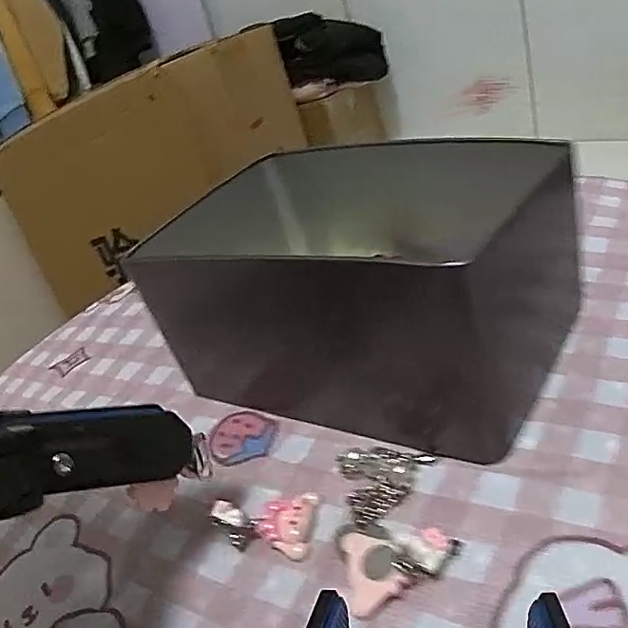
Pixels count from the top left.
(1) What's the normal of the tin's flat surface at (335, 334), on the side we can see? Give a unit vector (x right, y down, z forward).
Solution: [-0.55, 0.57, -0.61]
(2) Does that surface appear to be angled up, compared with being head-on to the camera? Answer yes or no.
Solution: No.
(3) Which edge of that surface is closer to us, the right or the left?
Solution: Right.
